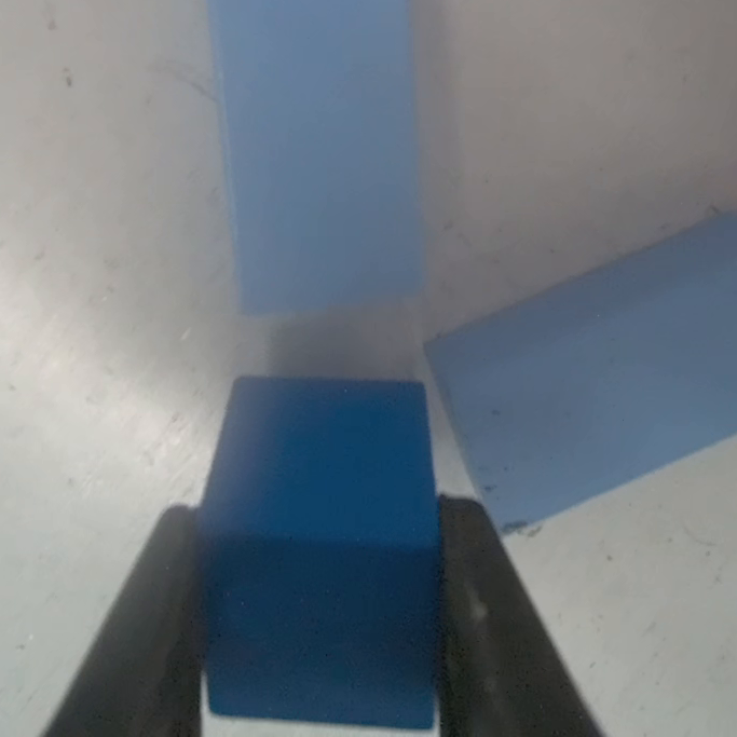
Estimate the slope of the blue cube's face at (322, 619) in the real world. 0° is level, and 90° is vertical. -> 15°.
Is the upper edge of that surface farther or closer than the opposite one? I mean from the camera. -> Closer.
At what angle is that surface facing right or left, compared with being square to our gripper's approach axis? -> 7° left.
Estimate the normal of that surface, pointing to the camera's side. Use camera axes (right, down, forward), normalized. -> x=0.05, y=0.41, z=-0.91
